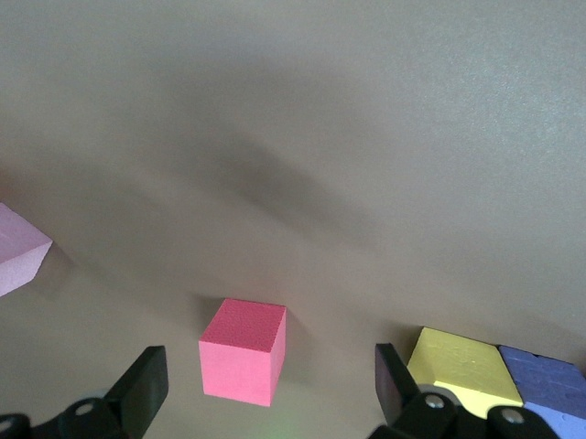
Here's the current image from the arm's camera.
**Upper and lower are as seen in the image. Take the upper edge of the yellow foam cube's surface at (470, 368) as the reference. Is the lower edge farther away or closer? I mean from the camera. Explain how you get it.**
Normal (right, down, forward): [0.12, -0.94, -0.33]
Result: closer

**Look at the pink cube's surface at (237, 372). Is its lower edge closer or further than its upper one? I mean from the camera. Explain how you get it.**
Normal (right, down, forward): [-0.22, 0.30, -0.93]
Result: further

